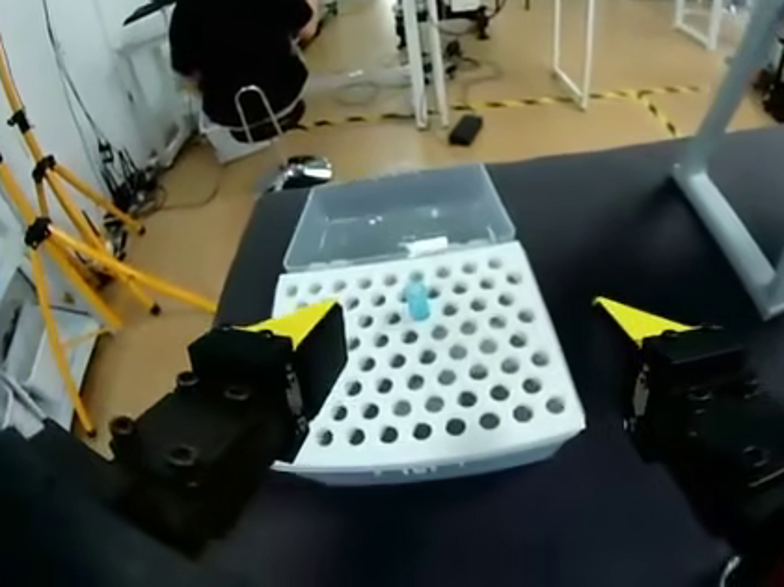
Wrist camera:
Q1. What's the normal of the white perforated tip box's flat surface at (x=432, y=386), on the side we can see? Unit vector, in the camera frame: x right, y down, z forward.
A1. (-0.14, -0.56, -0.82)

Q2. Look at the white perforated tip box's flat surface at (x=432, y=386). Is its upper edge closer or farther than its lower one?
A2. Farther

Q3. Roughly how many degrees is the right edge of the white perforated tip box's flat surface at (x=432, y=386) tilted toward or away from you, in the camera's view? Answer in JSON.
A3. {"direction": "toward", "degrees": 5}

